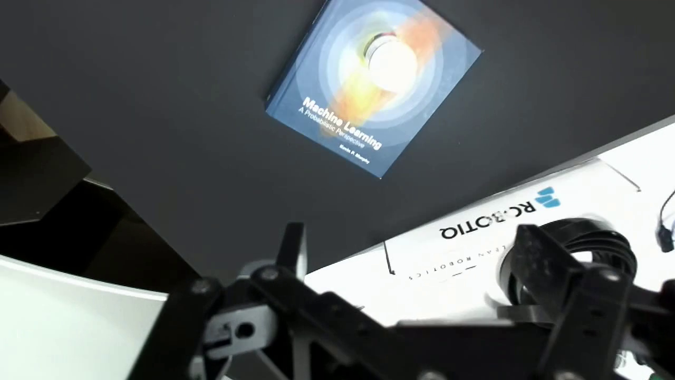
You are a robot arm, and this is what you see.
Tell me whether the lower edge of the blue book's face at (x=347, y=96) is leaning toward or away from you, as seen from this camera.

away

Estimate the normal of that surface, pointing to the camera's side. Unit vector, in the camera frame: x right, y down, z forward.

x=0.06, y=0.52, z=-0.85

